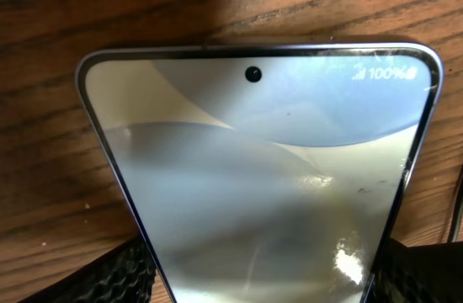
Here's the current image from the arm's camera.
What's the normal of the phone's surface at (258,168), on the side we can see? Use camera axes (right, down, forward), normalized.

x=-0.06, y=0.51, z=-0.86

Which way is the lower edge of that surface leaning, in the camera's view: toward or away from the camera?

away

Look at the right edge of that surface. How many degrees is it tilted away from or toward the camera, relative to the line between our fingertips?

4° away

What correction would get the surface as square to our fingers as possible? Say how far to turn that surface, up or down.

turn it 5° up

